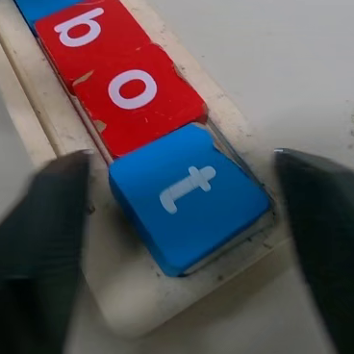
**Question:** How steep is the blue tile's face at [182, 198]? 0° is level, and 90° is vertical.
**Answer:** 4 degrees

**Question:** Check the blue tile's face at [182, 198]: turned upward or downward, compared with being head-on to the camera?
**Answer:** up

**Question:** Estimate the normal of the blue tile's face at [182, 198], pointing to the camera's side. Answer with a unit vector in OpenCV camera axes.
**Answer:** x=0.07, y=-0.43, z=-0.90

